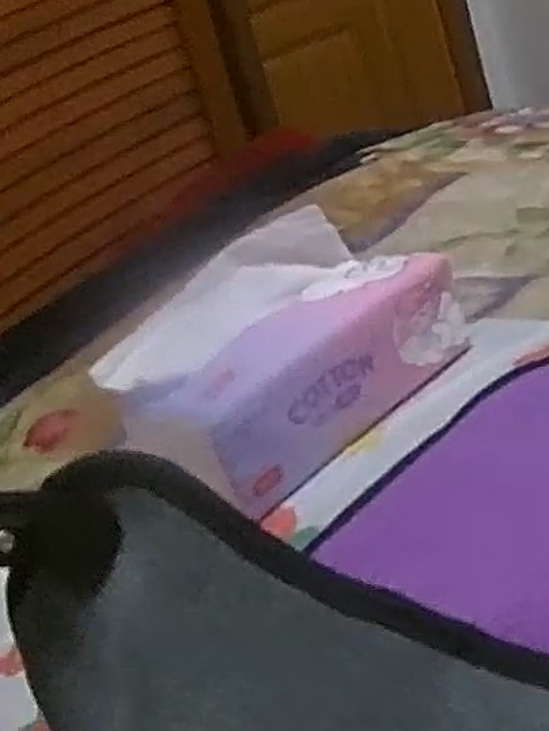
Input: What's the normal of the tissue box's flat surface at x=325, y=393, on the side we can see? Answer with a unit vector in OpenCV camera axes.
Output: x=0.56, y=0.07, z=-0.83
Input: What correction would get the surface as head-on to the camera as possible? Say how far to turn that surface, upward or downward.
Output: turn it up by 6°
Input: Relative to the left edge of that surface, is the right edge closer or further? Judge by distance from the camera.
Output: further
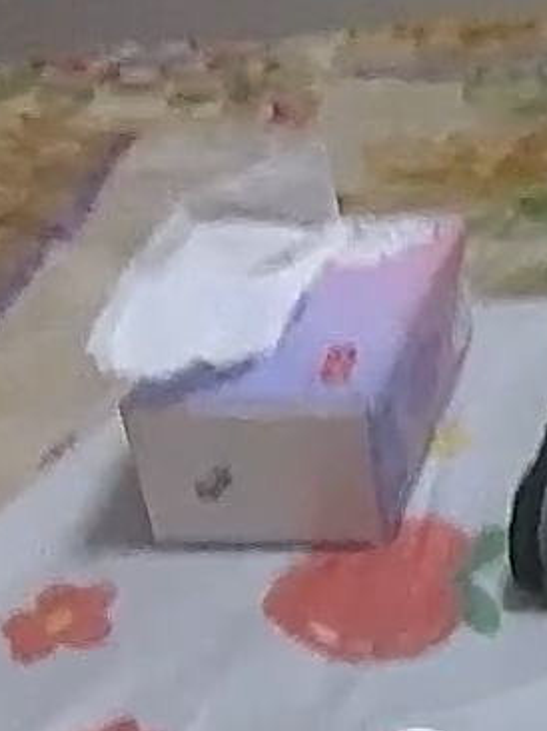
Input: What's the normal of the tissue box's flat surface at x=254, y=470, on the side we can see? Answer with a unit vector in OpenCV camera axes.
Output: x=-0.30, y=0.44, z=-0.85
